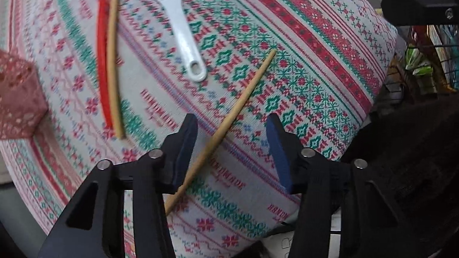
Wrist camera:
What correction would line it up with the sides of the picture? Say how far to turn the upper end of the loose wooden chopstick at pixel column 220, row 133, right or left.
turn it left by 34°
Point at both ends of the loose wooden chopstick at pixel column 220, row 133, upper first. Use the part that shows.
column 274, row 48 and column 163, row 214
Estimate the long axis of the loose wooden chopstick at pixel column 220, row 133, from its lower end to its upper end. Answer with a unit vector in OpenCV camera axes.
x=0.54, y=-0.84, z=-0.05
